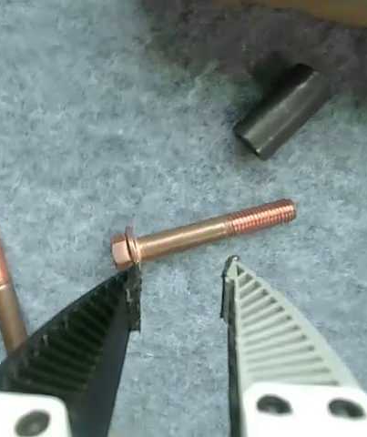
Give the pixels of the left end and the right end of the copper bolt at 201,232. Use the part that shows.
112,257 and 295,207
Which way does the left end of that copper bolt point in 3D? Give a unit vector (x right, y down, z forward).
x=-0.96, y=0.27, z=-0.07
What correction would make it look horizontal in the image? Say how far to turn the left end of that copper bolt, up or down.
turn it up by 15°
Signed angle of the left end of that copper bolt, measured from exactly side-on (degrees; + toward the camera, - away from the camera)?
6
